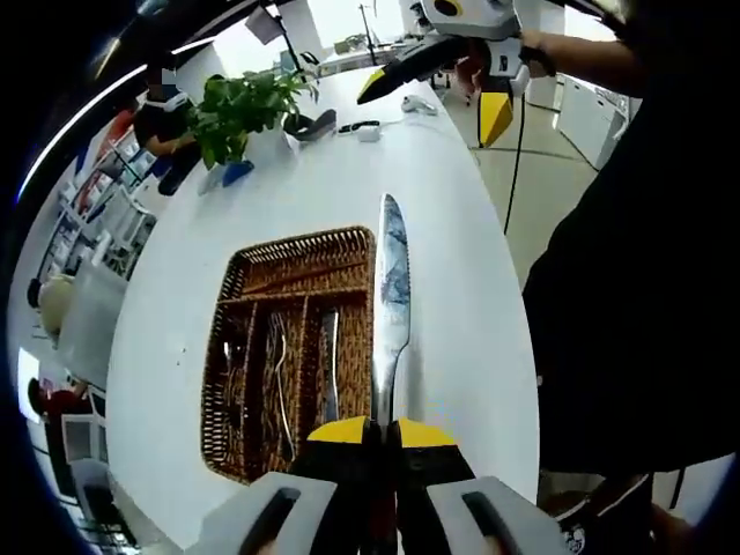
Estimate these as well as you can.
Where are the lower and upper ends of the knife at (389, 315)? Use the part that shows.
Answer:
(381, 437) and (396, 194)
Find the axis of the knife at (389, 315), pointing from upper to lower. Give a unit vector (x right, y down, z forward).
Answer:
(-0.09, 0.92, -0.38)
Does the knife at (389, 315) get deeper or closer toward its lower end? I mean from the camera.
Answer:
closer
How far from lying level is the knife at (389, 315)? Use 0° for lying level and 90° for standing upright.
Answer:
6 deg
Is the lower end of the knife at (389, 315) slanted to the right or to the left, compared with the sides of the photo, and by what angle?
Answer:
to the left by 4 deg
